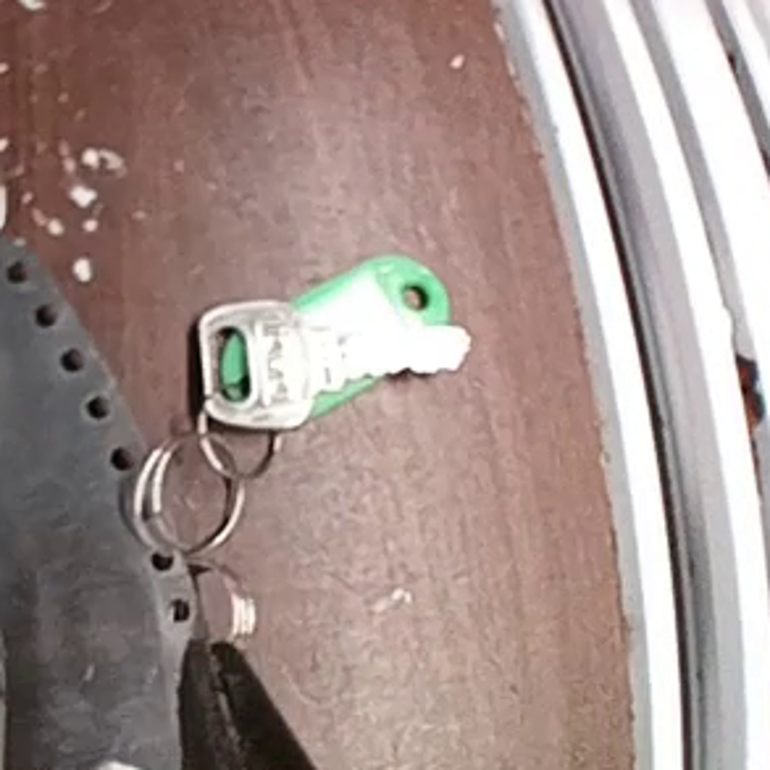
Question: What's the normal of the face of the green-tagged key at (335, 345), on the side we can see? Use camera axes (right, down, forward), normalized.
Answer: (0.36, -0.23, -0.90)

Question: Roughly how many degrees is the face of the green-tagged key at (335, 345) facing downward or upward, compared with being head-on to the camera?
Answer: Up by 16 deg.

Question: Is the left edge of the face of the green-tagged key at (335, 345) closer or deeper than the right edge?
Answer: Closer.

